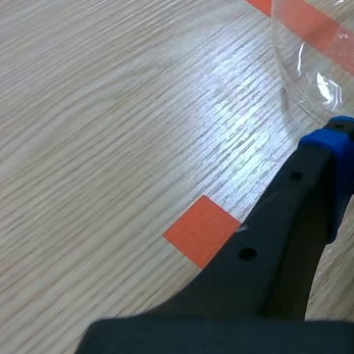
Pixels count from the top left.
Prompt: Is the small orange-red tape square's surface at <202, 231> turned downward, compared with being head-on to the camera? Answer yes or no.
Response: no

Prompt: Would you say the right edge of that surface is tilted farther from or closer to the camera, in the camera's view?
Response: closer

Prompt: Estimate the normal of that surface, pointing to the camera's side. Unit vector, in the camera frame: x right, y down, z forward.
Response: [-0.28, -0.41, -0.87]

